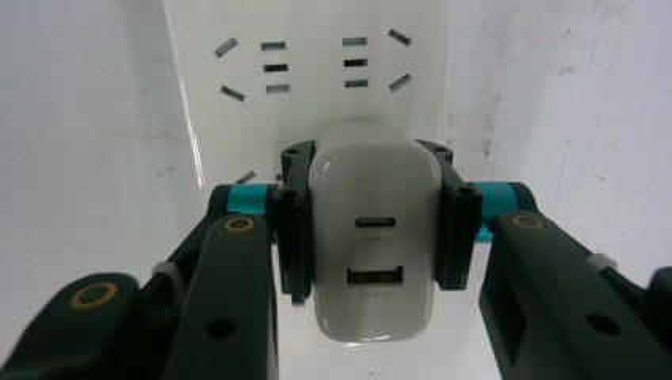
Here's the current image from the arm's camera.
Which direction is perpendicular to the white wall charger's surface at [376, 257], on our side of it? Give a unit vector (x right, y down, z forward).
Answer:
x=0.04, y=0.33, z=-0.94
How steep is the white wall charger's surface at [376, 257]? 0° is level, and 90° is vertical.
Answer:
3 degrees.
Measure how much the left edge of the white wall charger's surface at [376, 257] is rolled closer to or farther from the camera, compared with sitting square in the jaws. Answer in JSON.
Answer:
{"direction": "closer", "degrees": 2}
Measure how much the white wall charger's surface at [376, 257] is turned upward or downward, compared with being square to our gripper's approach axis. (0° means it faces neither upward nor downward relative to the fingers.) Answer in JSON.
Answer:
{"direction": "down", "degrees": 1}
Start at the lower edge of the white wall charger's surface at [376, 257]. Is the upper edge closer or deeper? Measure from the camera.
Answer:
Closer.
